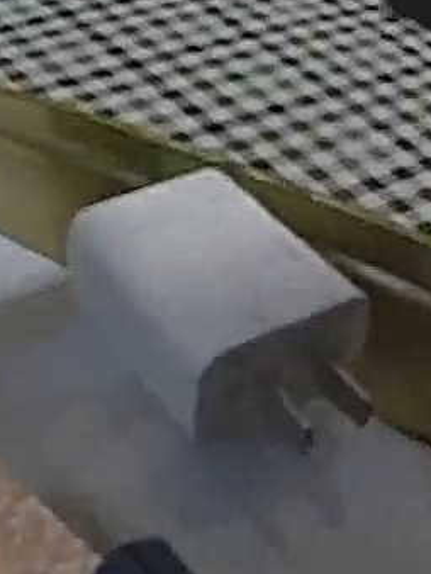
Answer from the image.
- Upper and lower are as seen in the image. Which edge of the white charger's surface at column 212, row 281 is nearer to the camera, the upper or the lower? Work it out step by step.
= Normal (right, down, forward): x=0.09, y=-0.76, z=-0.64
Result: Lower.
